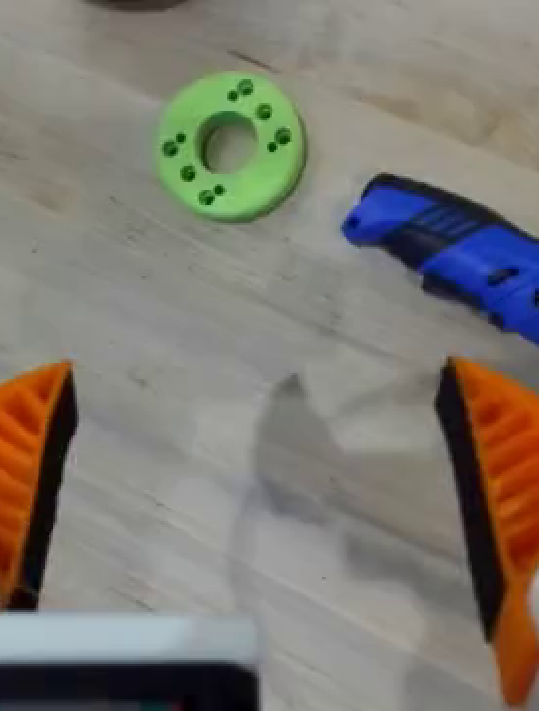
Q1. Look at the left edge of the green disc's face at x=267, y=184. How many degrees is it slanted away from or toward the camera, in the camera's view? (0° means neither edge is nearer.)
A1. 9 deg away from the camera.

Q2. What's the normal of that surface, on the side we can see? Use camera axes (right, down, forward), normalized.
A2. x=-0.15, y=-0.02, z=-0.99

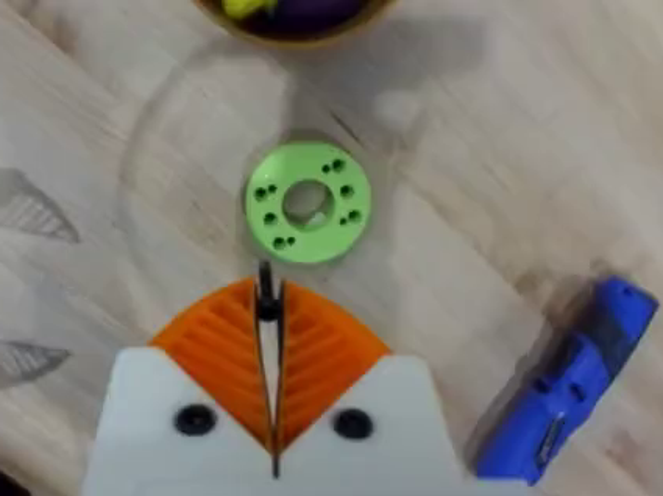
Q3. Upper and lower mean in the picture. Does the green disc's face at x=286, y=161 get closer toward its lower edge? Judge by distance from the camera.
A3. Nope.

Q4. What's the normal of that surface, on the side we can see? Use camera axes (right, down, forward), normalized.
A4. x=0.13, y=0.29, z=-0.95

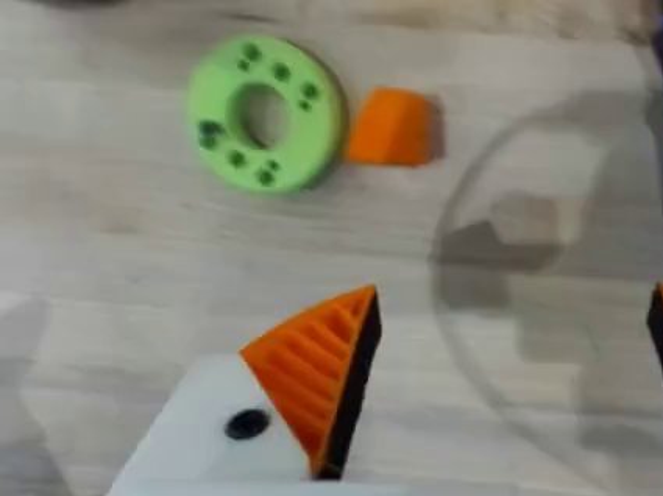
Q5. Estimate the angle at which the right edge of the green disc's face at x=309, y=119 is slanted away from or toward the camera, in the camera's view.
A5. 22 deg toward the camera.

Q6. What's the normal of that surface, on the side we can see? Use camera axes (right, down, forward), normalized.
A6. x=-0.34, y=0.14, z=-0.93

